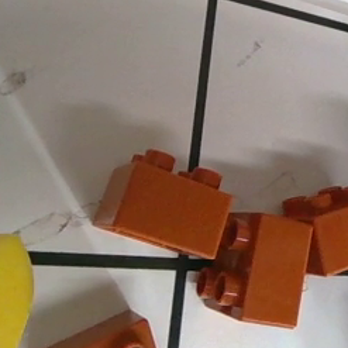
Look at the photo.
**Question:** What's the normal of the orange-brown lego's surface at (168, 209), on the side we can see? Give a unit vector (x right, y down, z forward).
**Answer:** [0.29, -0.10, -0.95]

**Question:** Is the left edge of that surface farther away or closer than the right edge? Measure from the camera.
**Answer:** closer

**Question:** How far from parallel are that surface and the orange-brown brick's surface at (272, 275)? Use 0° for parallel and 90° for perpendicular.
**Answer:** 3°

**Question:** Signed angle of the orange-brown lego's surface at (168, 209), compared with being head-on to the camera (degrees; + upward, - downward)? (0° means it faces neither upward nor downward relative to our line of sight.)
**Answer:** 2

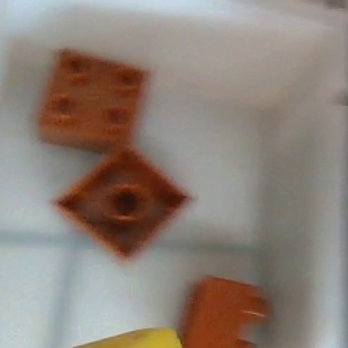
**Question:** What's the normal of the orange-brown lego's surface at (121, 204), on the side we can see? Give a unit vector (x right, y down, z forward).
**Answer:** [0.20, -0.17, -0.96]

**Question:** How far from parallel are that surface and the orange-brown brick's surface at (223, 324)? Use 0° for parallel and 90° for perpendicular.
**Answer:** 9°

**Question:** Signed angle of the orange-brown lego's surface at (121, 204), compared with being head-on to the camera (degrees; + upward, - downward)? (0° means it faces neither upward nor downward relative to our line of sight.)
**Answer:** 7

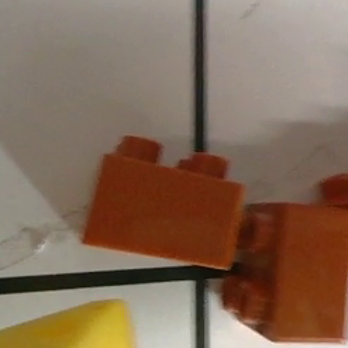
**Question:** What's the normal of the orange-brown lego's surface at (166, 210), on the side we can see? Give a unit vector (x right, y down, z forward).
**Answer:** [0.17, -0.10, -0.98]

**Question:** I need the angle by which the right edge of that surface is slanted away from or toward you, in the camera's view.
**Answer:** away by 9°

